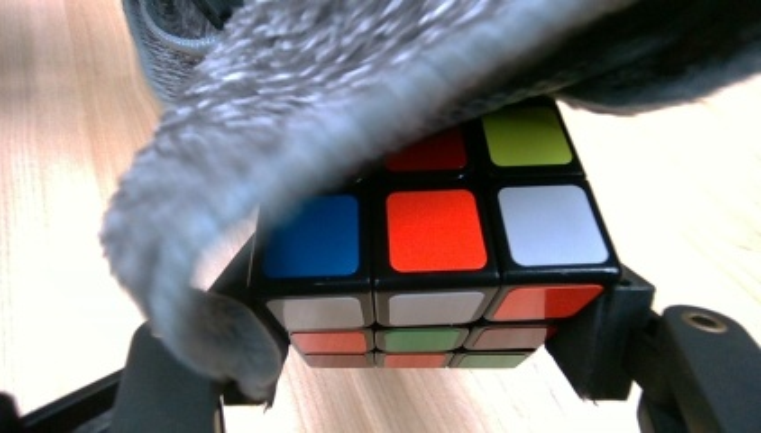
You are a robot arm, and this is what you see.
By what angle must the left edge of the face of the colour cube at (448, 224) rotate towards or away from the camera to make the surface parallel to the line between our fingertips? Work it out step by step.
Normal (right, down, forward): (-0.02, -0.47, -0.88)
Line between the fingertips: (1.00, 0.01, 0.01)
Result: turn it 2° towards the camera
